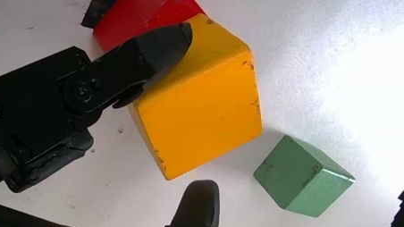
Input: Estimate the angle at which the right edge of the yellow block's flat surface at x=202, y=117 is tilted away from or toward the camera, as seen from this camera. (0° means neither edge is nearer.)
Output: 29 degrees away
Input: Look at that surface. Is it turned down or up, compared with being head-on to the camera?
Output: down
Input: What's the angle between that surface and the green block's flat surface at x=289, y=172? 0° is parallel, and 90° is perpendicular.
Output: 87 degrees
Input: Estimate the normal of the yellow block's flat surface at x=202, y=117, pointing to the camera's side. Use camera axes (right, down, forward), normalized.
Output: [0.43, 0.47, -0.78]
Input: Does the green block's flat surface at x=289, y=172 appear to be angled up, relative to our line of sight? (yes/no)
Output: yes
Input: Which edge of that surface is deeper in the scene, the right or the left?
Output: left
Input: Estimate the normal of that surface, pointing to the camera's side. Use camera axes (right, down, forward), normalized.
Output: [-0.72, -0.28, -0.64]
